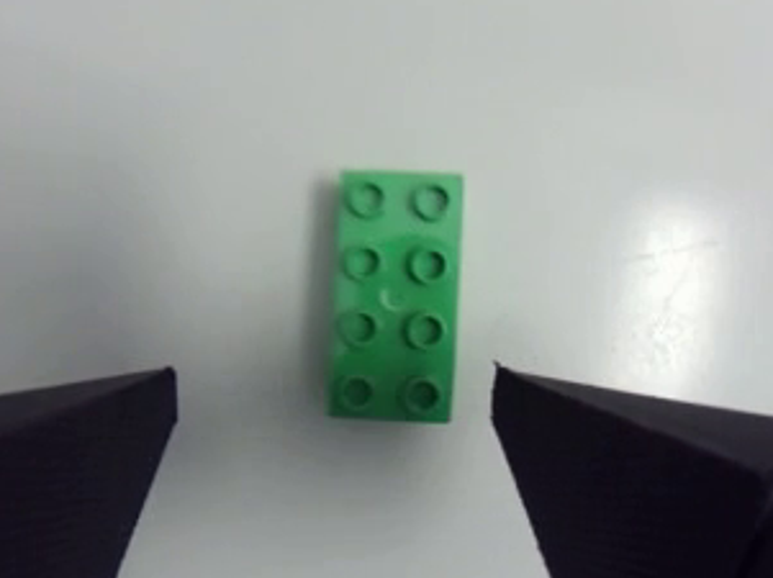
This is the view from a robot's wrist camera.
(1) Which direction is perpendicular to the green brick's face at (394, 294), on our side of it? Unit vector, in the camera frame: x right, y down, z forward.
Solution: [-0.01, -0.04, -1.00]
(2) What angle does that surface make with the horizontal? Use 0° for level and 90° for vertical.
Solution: 3 deg.
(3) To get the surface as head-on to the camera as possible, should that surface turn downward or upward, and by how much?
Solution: Turn it down by 2 deg.
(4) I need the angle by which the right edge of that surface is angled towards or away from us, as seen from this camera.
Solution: 0 deg.
